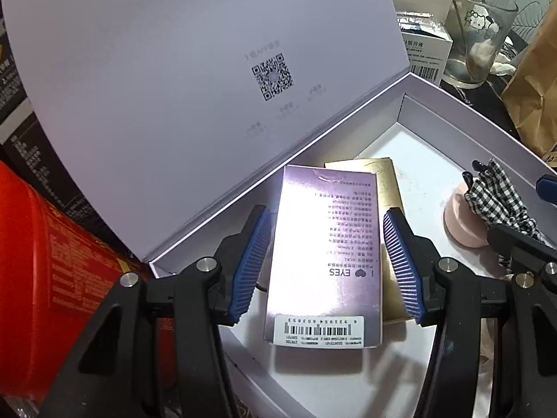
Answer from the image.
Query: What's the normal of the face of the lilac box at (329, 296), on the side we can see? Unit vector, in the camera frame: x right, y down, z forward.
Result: (0.01, -0.35, -0.94)
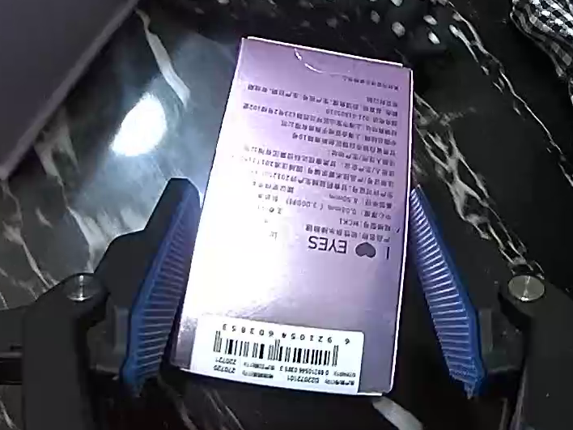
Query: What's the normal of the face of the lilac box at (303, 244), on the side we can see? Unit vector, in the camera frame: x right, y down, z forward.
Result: (0.01, -0.26, -0.97)
